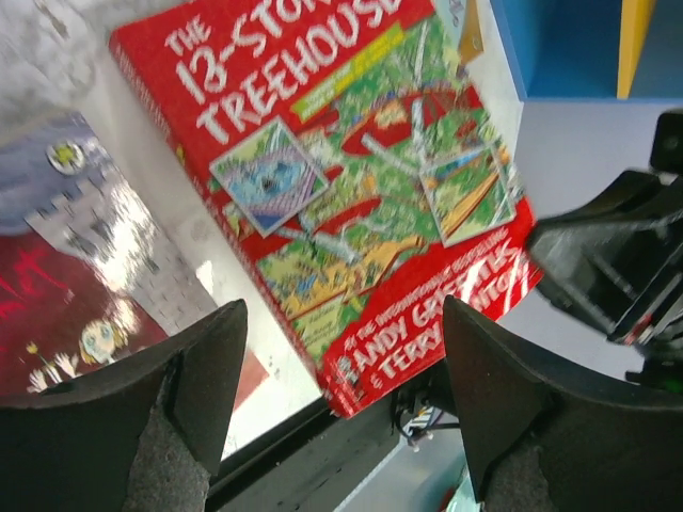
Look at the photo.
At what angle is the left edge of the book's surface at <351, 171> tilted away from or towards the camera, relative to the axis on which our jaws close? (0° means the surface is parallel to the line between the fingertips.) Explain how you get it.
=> Normal (right, down, forward): (0.13, 0.07, -0.99)
Line between the fingertips: (1.00, -0.01, -0.02)
Result: Towards by 9°
